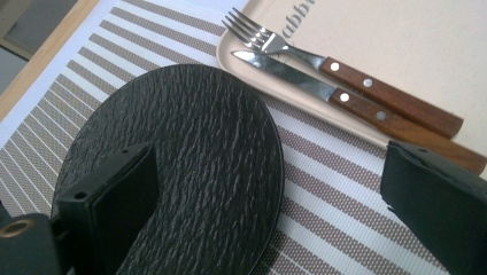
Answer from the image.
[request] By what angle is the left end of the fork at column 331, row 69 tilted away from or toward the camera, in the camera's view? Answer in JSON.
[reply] {"direction": "away", "degrees": 26}
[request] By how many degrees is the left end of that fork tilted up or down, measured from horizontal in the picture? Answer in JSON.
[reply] {"direction": "up", "degrees": 24}
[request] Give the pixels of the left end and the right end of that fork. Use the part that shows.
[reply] column 222, row 20 and column 460, row 128
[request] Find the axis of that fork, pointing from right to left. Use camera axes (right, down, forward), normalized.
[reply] (-0.69, -0.52, 0.50)
